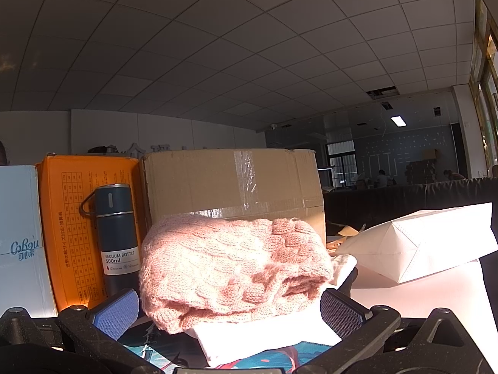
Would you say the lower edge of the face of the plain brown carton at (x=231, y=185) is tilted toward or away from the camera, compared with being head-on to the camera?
toward
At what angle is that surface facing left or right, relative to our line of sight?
right by 26°
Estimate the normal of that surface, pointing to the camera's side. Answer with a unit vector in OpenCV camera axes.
(0.49, -0.17, -0.86)
